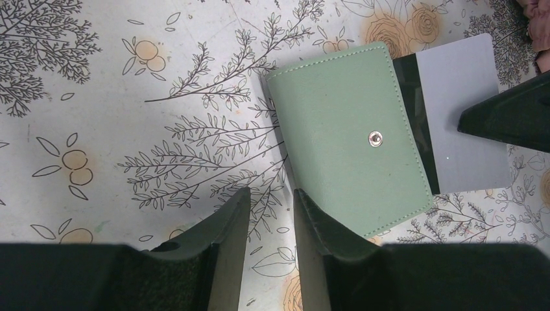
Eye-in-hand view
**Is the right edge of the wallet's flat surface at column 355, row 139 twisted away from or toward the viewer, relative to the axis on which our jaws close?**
away

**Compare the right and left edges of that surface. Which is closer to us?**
left

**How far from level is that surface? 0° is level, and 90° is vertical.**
6°

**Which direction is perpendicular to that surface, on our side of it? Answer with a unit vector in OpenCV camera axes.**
(0.25, -0.02, -0.97)

